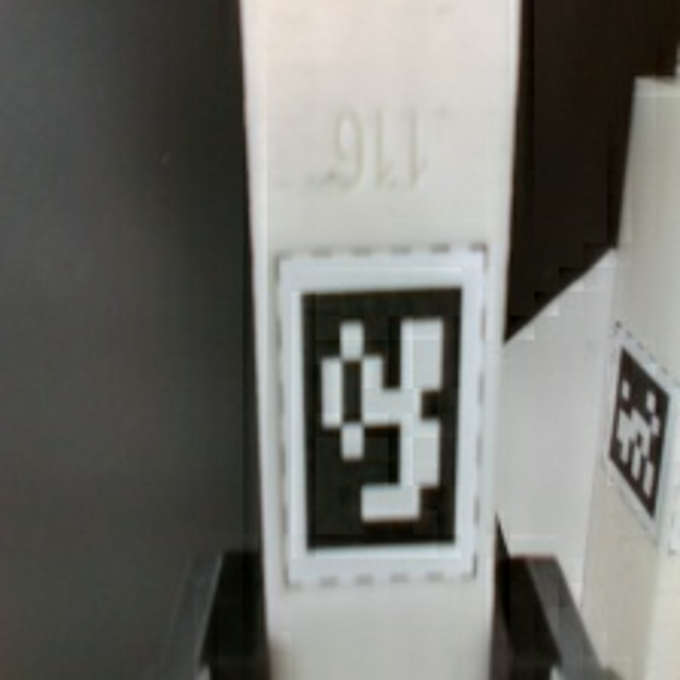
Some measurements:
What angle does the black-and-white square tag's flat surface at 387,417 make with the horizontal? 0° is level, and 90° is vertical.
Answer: 5°
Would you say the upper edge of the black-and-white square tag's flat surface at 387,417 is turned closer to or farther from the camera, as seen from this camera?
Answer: closer
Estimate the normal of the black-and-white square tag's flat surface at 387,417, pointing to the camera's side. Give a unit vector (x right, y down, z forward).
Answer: x=0.01, y=0.28, z=-0.96
